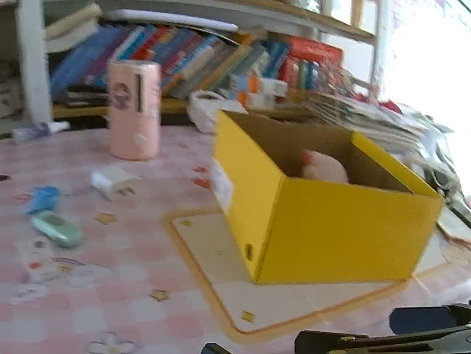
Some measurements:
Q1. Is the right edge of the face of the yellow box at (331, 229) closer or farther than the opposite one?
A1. Farther.

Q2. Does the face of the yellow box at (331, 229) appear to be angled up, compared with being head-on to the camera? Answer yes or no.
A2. No.

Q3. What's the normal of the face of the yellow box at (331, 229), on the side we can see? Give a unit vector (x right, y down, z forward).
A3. [0.27, 0.44, -0.86]

